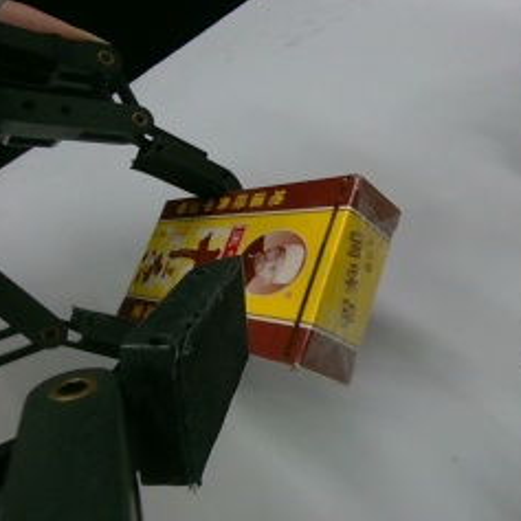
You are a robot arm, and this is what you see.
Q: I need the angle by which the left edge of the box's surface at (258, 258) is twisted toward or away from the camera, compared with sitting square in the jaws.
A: 36 degrees away
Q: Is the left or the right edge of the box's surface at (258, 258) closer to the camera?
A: right
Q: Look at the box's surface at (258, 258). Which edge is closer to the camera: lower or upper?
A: lower
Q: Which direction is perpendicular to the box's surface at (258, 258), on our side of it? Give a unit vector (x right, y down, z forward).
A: [-0.70, -0.39, -0.60]
